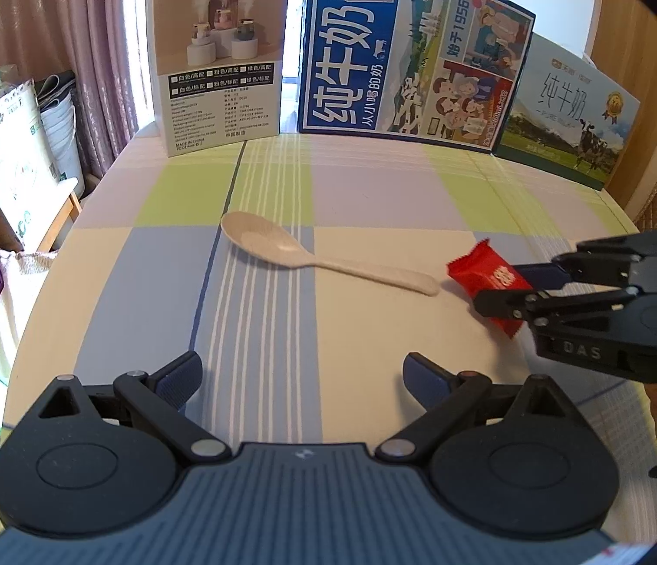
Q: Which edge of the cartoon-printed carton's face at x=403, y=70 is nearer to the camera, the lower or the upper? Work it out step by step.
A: Normal (right, down, forward): [0.14, 0.77, -0.62]
Result: The upper edge
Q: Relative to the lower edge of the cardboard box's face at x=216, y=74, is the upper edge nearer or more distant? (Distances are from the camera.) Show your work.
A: Normal (right, down, forward): [0.48, 0.71, -0.52]
Result: Nearer
